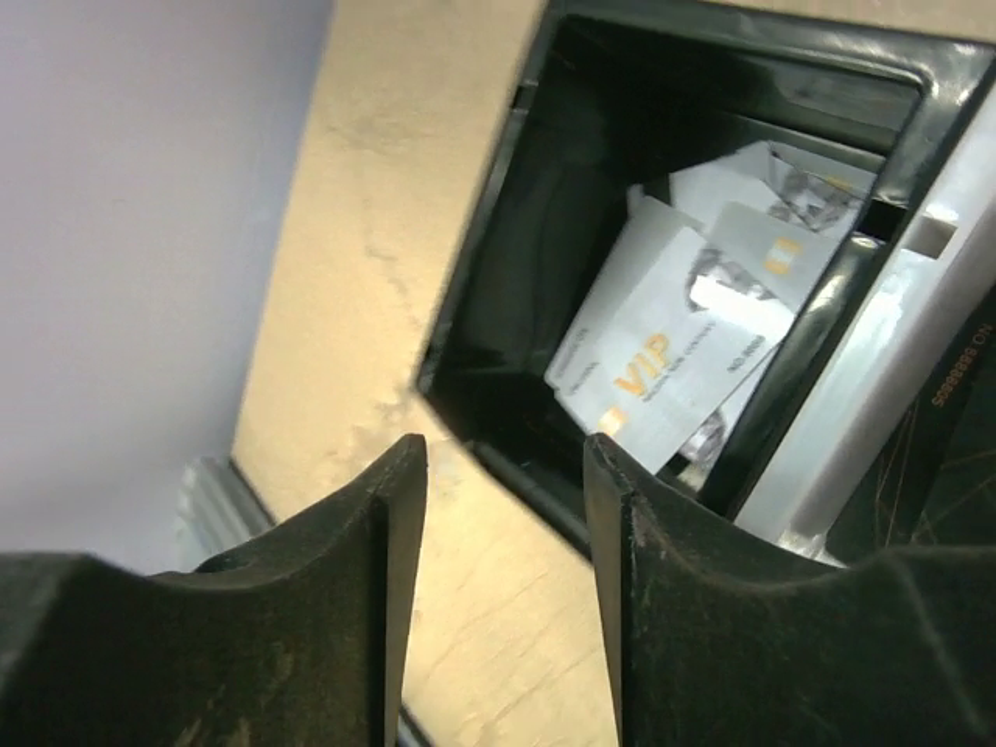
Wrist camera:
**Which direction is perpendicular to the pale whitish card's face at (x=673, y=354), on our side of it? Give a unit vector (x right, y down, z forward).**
(-0.67, -0.02, -0.74)

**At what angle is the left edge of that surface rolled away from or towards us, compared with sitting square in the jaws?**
away from us by 41°

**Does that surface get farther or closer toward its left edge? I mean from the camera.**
farther

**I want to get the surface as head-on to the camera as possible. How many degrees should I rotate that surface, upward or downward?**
turn it downward by 3°

